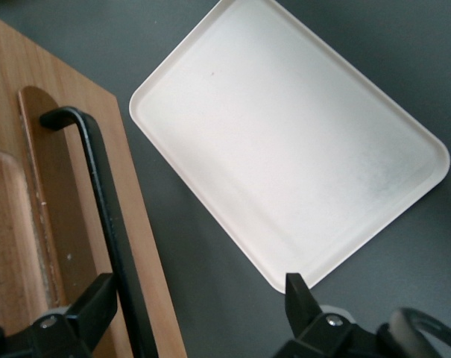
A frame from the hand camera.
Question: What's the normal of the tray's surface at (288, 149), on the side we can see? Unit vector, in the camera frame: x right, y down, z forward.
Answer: (-0.24, -0.07, -0.97)

